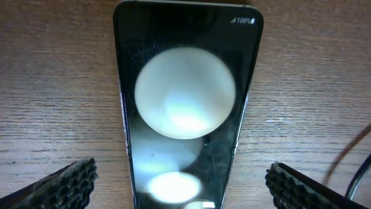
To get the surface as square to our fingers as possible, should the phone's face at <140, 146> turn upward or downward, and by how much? turn it up by 3°
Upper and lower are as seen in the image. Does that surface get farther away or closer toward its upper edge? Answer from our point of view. closer
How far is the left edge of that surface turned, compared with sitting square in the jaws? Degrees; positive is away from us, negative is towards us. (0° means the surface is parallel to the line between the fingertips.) -4
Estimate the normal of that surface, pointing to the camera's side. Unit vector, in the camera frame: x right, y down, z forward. (0.06, 0.48, -0.87)
